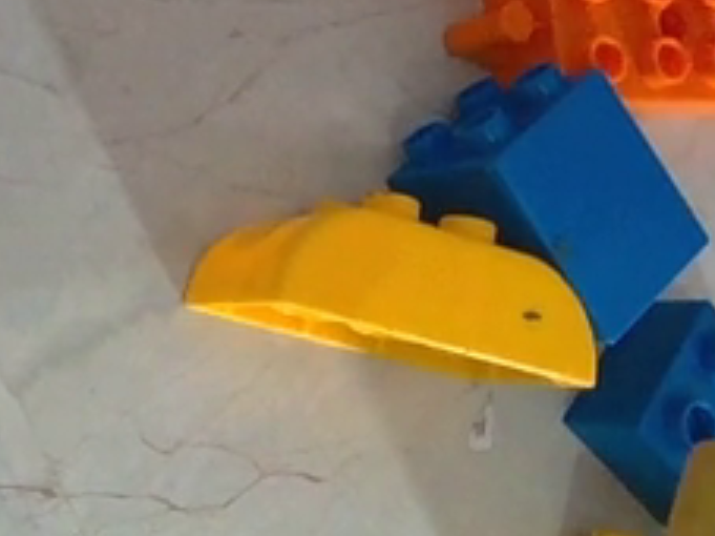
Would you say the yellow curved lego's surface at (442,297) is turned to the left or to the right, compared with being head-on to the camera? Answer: to the right
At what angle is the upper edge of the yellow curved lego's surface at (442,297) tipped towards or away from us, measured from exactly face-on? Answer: 3° away from us
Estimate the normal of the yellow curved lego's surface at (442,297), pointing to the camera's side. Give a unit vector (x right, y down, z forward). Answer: [0.55, -0.05, -0.83]
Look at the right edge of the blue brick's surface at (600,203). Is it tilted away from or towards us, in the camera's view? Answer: away from us
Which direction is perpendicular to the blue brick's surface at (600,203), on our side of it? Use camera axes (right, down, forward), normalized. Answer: [0.55, -0.06, -0.84]
